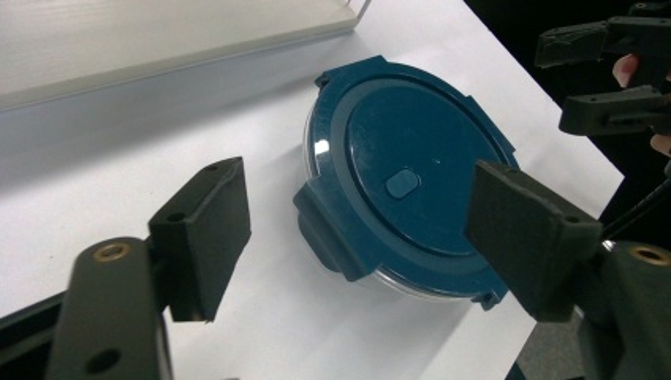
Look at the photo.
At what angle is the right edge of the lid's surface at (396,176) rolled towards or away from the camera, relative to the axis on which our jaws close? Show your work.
Normal (right, down, forward): x=0.39, y=-0.42, z=-0.82
Line between the fingertips: x=1.00, y=0.00, z=0.00
Result: 23° away from the camera.
